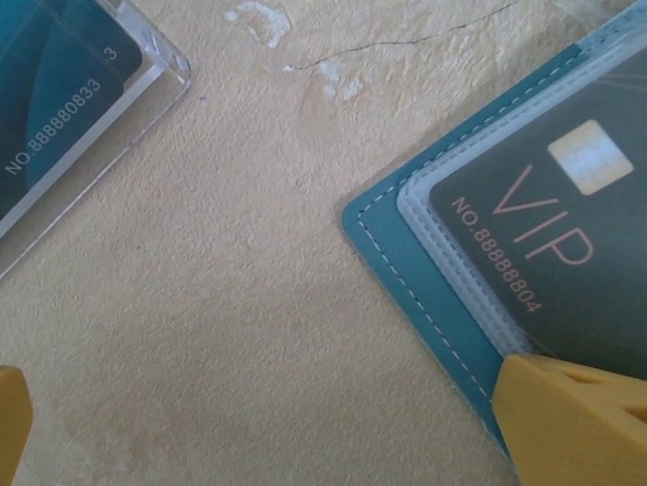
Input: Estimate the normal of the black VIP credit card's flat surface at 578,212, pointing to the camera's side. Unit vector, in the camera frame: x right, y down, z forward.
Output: (-0.06, 0.00, -1.00)
